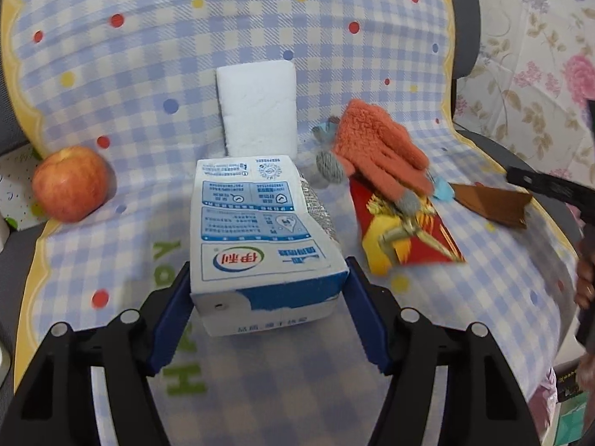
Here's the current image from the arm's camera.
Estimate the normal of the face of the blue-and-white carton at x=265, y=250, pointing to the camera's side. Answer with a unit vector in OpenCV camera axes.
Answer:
(0.15, -0.81, -0.57)
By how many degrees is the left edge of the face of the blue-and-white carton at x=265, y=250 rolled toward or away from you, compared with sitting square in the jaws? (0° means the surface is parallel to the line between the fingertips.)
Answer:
toward me by 4°
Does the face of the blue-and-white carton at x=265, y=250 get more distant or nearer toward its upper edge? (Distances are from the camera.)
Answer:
more distant
